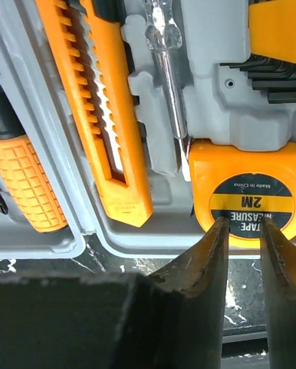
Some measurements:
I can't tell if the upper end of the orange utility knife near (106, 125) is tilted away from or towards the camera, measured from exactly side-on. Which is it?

towards the camera

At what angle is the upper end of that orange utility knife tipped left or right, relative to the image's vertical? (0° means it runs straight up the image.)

15° left

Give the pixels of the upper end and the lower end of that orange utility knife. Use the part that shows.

(74, 0) and (133, 228)

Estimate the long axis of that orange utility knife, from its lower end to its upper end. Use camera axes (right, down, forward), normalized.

[-0.18, -0.89, -0.42]

